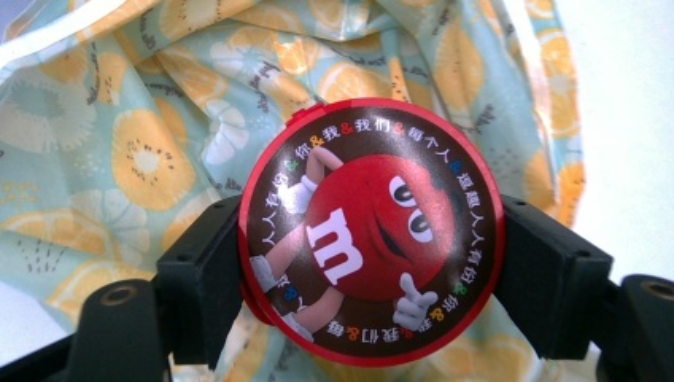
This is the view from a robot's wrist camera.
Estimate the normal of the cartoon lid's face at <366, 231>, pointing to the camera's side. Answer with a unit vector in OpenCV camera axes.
[0.02, -0.03, -1.00]
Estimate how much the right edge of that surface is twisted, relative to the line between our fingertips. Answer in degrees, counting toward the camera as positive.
-1
